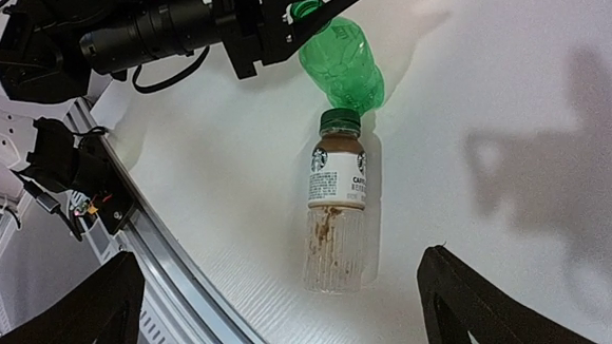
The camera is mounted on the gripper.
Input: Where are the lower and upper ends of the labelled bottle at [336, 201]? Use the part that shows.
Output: [333, 293] and [337, 109]
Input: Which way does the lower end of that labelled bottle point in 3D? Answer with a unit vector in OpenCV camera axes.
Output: [-0.03, 0.96, -0.26]
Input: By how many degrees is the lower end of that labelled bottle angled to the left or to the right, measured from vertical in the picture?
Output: To the left by 1°
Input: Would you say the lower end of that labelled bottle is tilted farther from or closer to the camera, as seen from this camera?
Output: Closer to the camera
